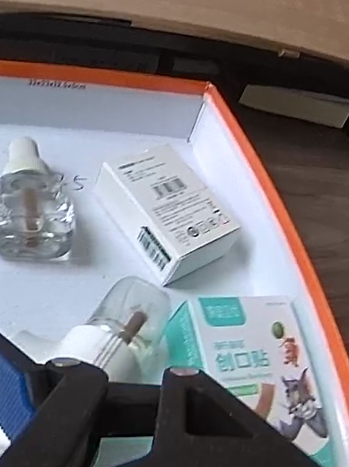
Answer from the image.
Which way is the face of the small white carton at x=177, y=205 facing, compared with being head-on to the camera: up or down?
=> up
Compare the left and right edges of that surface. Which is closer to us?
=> the left edge
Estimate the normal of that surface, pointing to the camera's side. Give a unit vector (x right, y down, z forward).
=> x=0.37, y=-0.63, z=-0.68
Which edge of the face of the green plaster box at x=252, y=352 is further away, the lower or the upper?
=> the upper edge
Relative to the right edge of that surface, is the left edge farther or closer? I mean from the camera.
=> closer
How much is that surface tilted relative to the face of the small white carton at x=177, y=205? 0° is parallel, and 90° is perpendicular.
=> 2 deg
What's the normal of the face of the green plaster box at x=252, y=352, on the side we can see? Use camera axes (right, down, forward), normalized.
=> x=0.39, y=-0.65, z=-0.66
